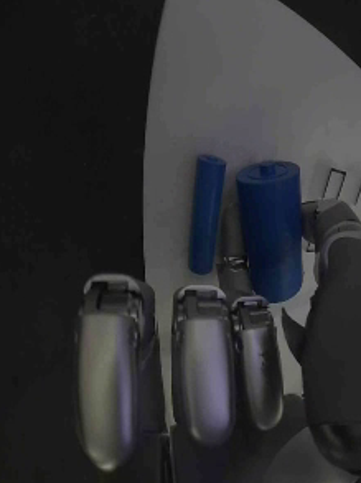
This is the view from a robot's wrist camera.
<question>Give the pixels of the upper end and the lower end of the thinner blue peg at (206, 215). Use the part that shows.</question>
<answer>(212, 155) and (201, 274)</answer>
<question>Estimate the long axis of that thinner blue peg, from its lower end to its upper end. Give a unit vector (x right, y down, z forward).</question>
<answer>x=0.04, y=-0.90, z=-0.44</answer>
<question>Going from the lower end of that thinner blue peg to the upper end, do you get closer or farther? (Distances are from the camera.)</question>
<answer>closer</answer>
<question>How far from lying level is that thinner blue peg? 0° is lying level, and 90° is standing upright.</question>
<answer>1 degree</answer>
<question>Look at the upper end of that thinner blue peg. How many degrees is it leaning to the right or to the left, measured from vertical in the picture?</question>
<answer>right by 6 degrees</answer>
